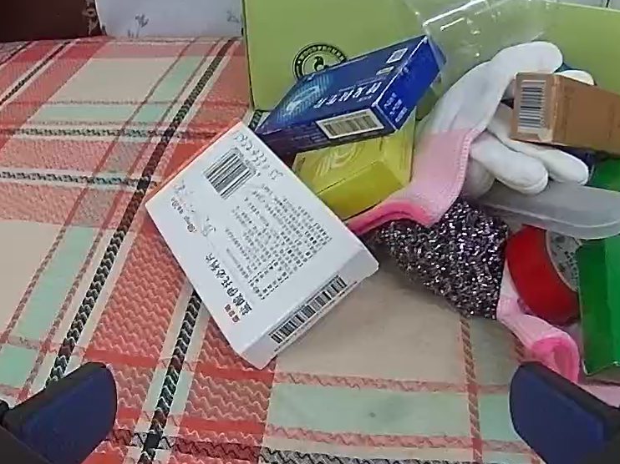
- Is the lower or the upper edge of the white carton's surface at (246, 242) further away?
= upper
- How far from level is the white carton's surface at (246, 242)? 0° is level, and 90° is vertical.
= 28°
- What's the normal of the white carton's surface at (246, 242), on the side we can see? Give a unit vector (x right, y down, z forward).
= (-0.40, -0.49, -0.77)
